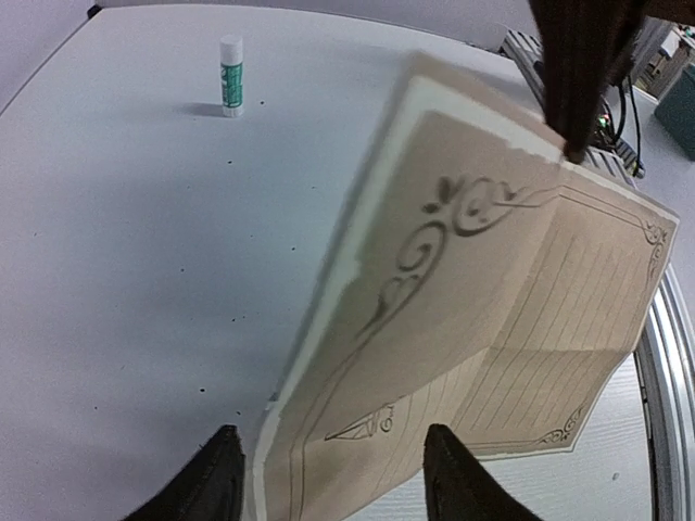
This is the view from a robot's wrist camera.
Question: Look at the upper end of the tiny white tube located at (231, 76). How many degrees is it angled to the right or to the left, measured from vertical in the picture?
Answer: 1° to the left

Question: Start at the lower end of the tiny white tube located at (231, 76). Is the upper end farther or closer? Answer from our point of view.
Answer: closer

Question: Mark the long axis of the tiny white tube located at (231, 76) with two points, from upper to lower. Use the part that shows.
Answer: (231, 35) and (232, 117)

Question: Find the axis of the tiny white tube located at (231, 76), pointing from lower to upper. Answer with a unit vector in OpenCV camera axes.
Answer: x=0.19, y=-0.51, z=-0.84

